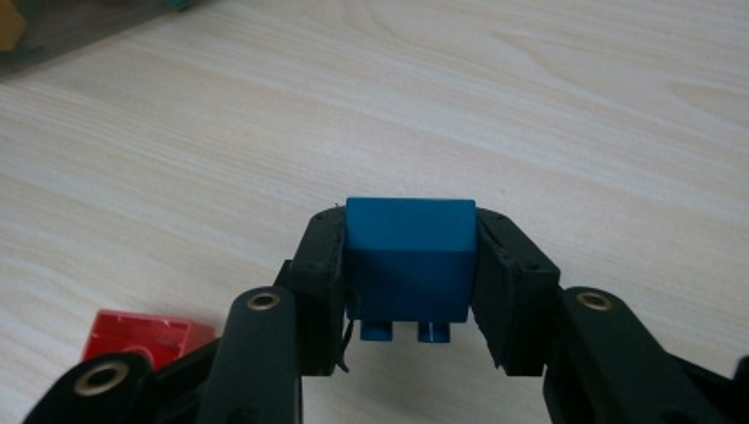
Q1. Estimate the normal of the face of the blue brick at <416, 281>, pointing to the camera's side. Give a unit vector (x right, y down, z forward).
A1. (-0.02, 0.37, -0.93)

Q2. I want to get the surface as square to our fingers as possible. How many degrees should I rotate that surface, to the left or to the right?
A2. turn it 1° right

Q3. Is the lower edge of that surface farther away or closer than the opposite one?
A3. farther away

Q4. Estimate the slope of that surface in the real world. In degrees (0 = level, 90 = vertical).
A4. 44°

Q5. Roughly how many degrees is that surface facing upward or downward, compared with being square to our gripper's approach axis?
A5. 4° down

